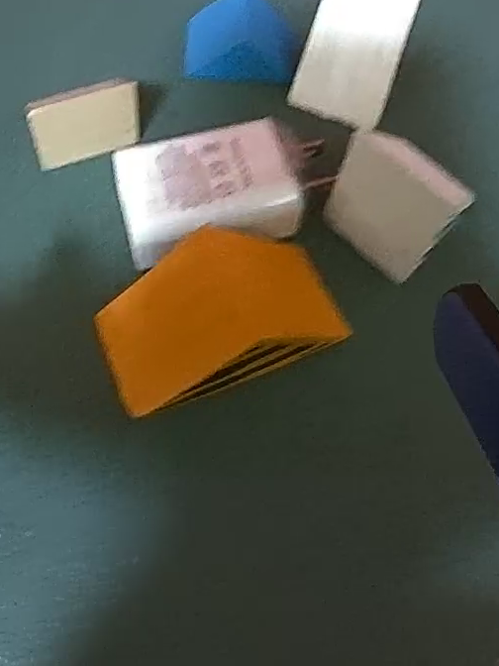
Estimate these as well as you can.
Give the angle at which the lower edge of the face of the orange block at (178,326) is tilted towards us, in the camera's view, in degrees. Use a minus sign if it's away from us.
0
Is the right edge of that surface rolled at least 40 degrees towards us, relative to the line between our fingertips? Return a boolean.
False
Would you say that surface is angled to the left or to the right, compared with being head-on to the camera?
Left.
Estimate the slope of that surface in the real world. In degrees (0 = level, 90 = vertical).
35 degrees.
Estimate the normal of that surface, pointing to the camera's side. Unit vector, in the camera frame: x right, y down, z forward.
[-0.38, 0.02, -0.92]
